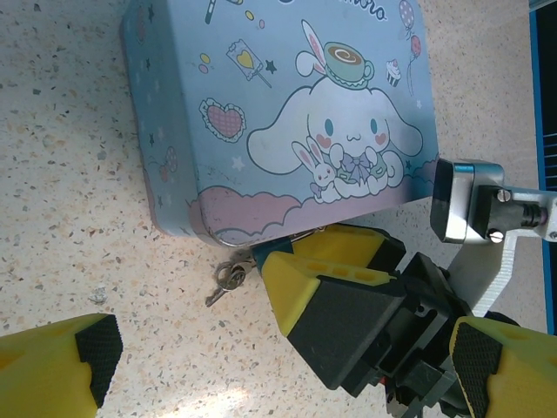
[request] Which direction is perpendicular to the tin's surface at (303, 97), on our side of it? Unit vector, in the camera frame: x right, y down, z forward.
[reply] x=0.54, y=-0.06, z=-0.84
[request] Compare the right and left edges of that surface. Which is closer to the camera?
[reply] left
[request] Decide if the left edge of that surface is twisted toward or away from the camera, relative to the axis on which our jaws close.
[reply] toward
